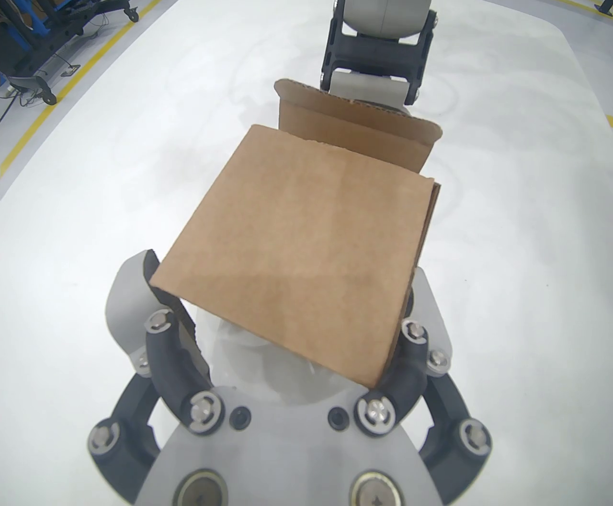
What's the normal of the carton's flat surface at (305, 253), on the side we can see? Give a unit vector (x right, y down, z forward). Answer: (0.02, -0.36, -0.93)
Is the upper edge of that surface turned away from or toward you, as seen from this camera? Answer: away
